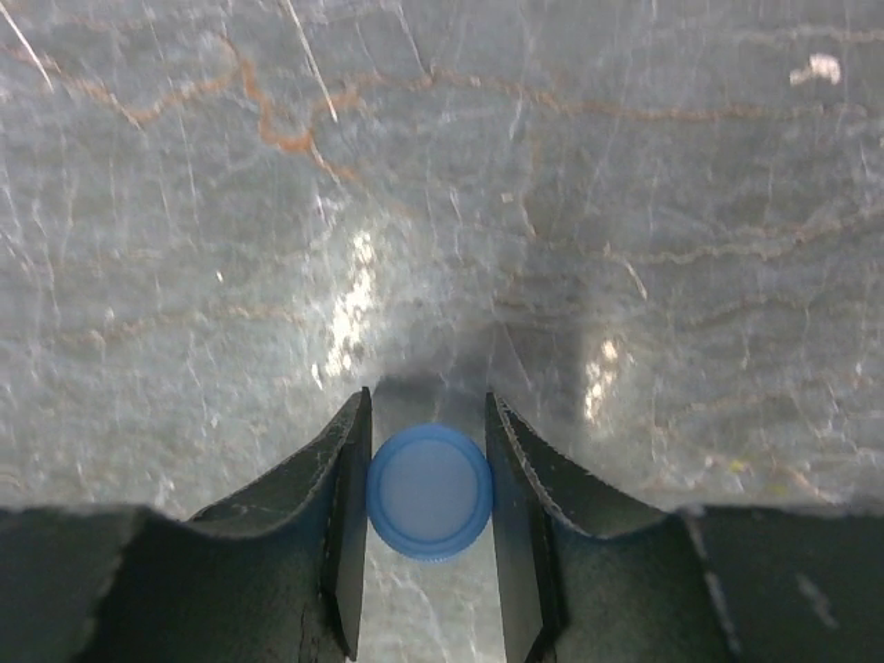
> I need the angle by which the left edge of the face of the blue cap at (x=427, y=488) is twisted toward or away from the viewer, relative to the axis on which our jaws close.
2 degrees away.
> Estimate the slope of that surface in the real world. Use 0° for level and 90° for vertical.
24 degrees.
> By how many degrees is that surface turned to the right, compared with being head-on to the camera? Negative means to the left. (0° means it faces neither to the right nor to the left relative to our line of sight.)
-3
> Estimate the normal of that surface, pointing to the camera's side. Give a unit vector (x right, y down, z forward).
[-0.03, -0.26, -0.96]
